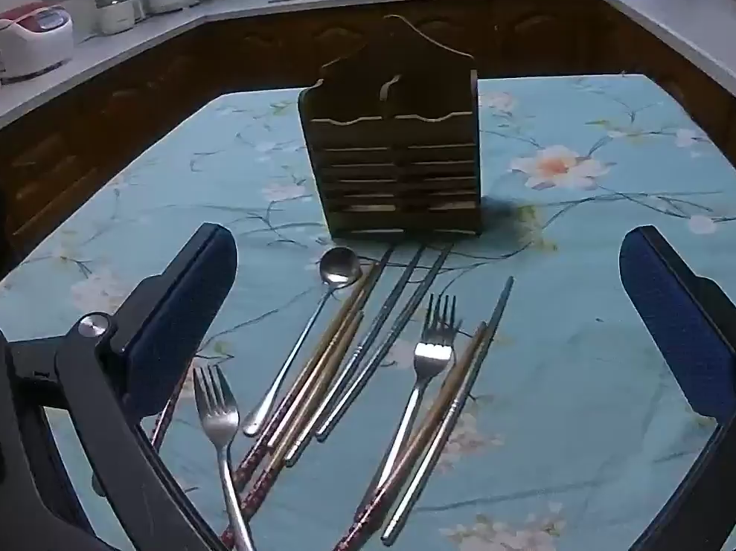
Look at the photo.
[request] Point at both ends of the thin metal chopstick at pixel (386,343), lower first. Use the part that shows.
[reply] (317,439) and (451,243)
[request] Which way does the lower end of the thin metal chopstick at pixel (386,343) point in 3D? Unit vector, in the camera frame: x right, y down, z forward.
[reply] (-0.51, 0.64, -0.58)
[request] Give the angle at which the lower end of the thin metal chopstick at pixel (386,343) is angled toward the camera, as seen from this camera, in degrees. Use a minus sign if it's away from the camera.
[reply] 32
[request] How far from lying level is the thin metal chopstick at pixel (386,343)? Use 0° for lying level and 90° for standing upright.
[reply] 0 deg.
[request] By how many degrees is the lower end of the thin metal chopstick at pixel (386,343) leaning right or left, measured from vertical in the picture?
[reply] 34 deg left.
